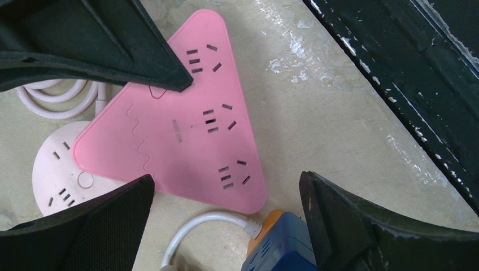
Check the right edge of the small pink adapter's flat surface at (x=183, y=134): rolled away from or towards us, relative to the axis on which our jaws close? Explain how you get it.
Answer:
Normal (right, down, forward): x=0.33, y=0.08, z=-0.94
Line between the fingertips: x=1.00, y=0.01, z=0.00
Result: away
